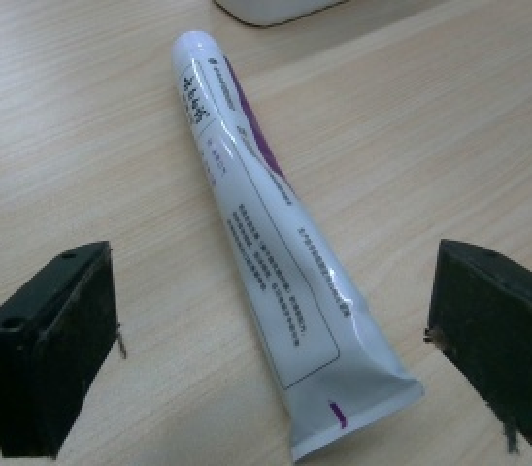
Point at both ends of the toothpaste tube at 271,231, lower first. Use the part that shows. 363,434 and 181,34
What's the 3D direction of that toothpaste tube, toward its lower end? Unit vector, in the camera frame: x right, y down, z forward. (0.36, 0.80, -0.49)
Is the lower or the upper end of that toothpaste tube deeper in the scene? The upper end.
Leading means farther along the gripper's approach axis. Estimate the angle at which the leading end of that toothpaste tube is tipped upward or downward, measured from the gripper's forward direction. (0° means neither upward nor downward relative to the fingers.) 40° upward.
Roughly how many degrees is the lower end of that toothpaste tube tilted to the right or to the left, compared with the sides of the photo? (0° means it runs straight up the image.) 25° to the right.
